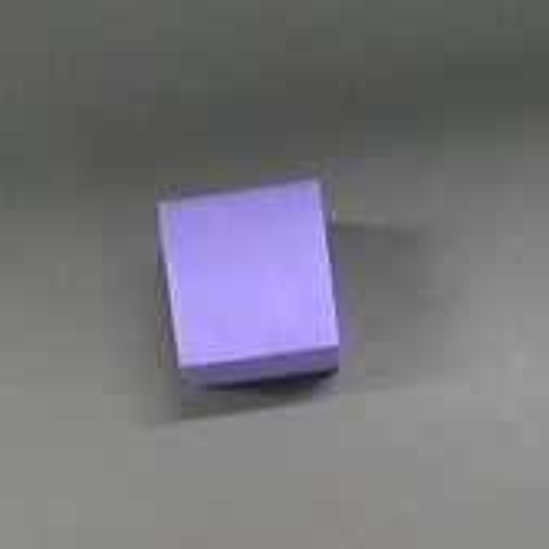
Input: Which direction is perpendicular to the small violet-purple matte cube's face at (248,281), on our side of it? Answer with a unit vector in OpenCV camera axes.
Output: x=-0.09, y=-0.18, z=-0.98
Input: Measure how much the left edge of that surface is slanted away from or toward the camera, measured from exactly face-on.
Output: Away from the camera by 7 degrees.
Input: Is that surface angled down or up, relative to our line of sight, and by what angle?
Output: Up by 10 degrees.
